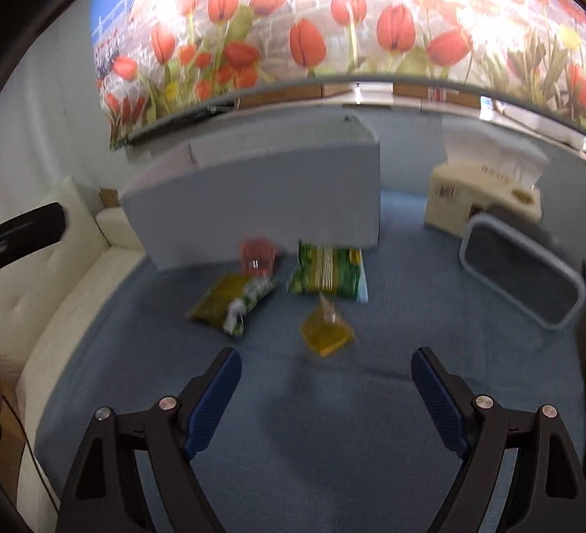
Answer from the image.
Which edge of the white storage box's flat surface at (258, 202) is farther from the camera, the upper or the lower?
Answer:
the lower edge
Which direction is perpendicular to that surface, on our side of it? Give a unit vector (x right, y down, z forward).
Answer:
(-0.05, 0.68, -0.73)
